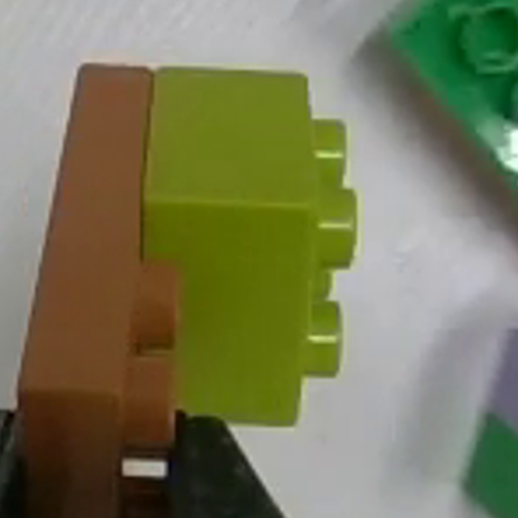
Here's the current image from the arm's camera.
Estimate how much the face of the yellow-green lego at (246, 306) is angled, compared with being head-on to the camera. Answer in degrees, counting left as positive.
-3

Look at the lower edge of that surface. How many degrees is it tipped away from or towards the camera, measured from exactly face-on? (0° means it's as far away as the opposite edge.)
32° away.

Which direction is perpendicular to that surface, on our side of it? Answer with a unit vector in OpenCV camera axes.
(0.06, 0.50, -0.86)

